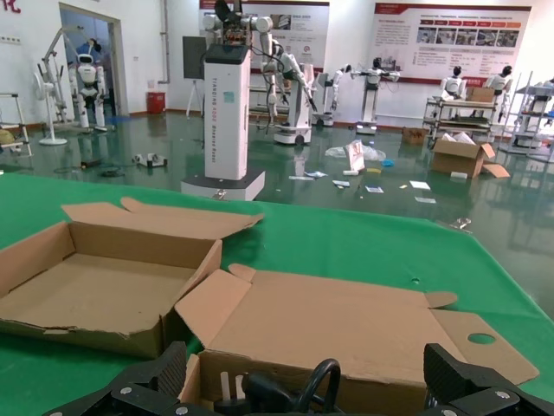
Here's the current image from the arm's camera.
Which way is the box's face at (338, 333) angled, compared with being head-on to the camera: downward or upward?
upward
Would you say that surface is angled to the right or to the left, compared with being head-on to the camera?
to the right
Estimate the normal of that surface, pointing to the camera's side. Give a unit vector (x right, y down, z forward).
[0.08, -0.99, -0.14]
